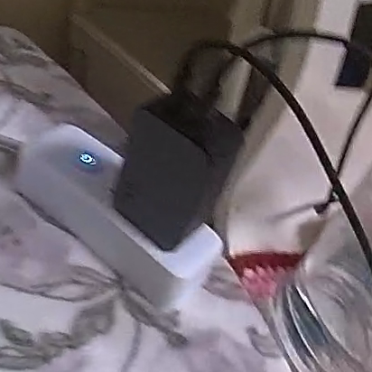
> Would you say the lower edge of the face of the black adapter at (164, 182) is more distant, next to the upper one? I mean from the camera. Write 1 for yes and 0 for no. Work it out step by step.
Normal (right, down, forward): (-0.49, 0.42, -0.77)
Result: 1
